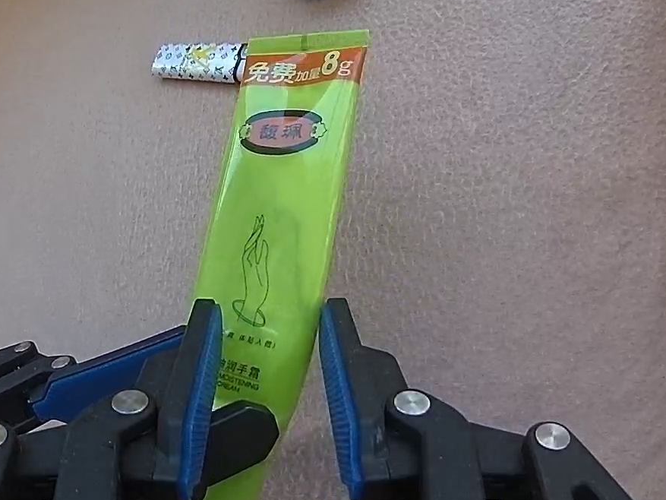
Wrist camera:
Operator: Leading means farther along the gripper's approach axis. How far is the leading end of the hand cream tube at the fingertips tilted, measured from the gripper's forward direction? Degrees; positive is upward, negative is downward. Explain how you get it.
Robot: Ends: upper (300,21); lower (247,427)
Axis, lower to upper (right, down, forward): [0.11, -0.99, 0.11]
Fingers: [-0.14, -0.37, 0.92]
Result: 63
